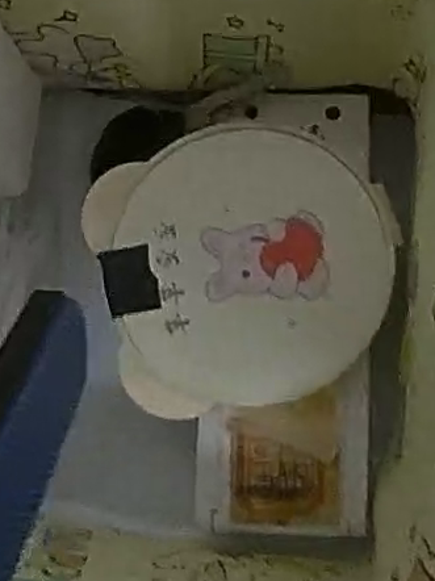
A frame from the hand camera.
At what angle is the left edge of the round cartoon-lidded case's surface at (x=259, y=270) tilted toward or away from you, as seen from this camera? 5° away
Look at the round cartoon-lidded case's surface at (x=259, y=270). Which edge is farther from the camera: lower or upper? upper
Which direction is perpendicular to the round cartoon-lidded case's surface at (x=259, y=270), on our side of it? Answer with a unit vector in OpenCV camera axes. x=-0.14, y=-0.16, z=-0.98
